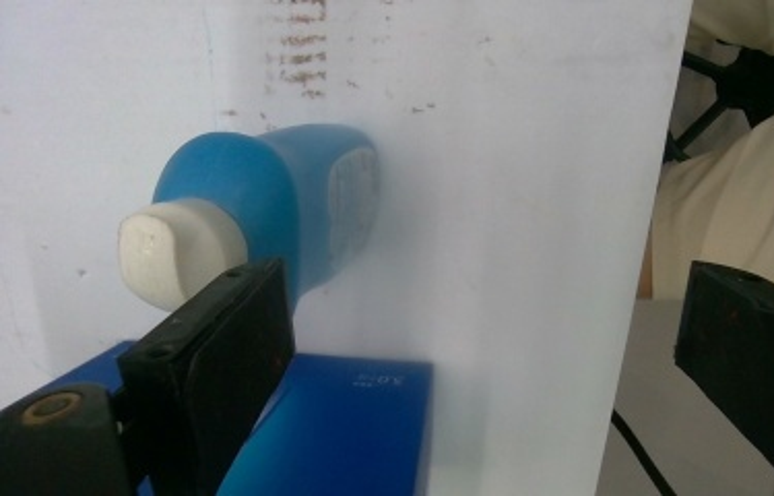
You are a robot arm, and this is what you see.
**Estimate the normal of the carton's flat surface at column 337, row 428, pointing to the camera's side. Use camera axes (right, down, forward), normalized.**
(-0.01, -0.95, -0.31)

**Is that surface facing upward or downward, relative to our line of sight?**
upward

